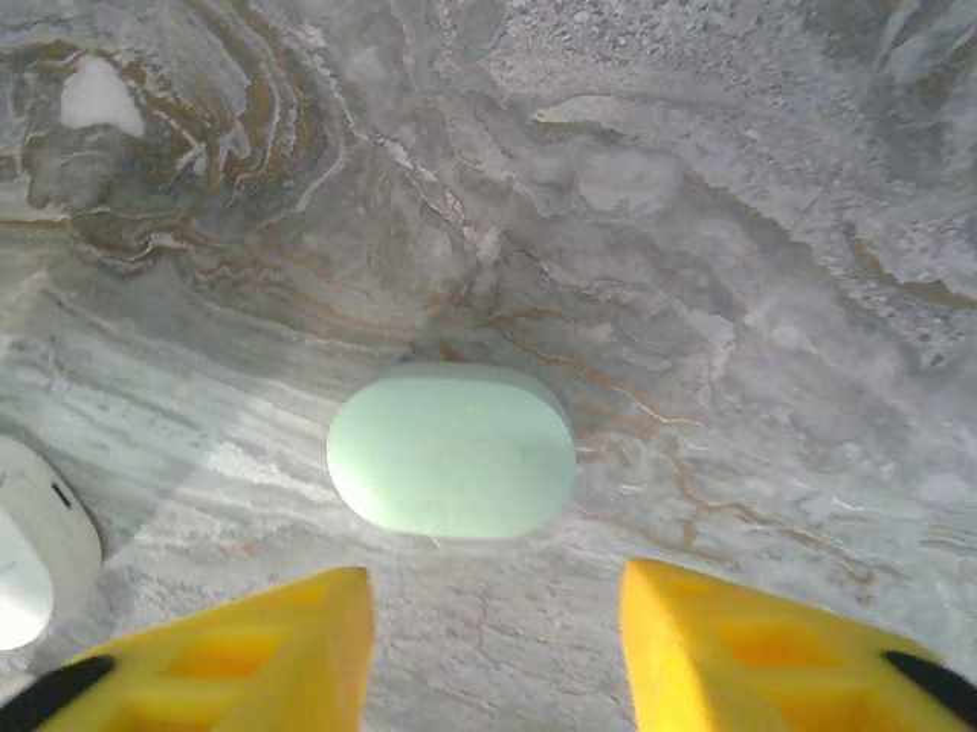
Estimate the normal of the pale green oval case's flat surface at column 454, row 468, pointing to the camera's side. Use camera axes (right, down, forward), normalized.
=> x=-0.05, y=0.27, z=-0.96
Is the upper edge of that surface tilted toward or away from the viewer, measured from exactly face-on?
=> toward the viewer
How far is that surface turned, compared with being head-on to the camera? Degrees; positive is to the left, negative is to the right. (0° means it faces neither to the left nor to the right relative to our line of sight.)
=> 7
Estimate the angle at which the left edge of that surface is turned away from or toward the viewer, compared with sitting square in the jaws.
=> away from the viewer by 3 deg
